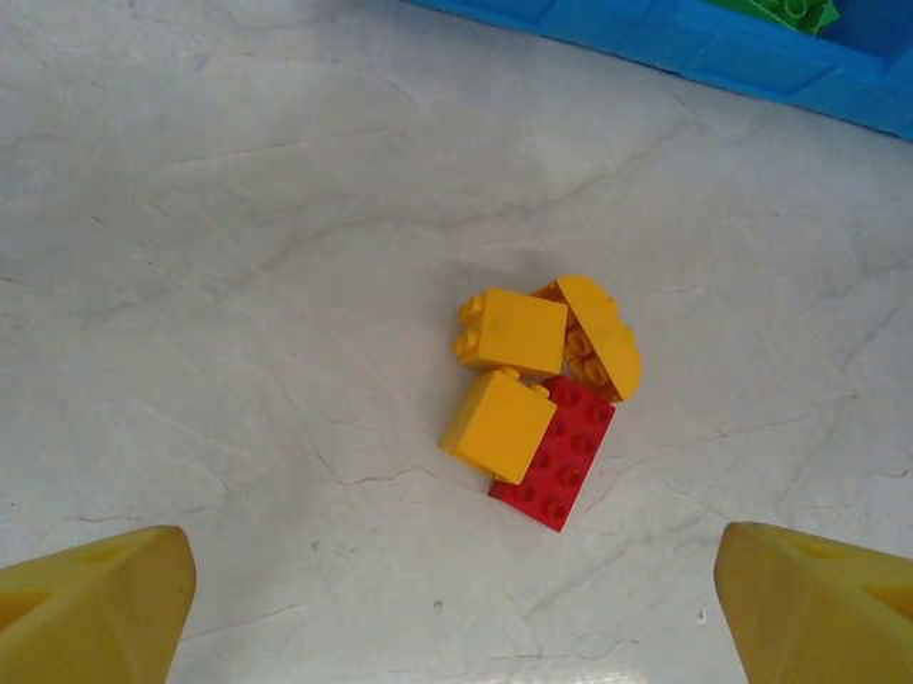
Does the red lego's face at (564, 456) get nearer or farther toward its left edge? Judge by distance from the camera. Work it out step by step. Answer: Normal (right, down, forward): [0.31, -0.11, -0.94]
Result: nearer
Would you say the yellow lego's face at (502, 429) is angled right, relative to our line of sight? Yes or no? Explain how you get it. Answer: Normal (right, down, forward): [0.25, -0.14, -0.96]
Result: yes
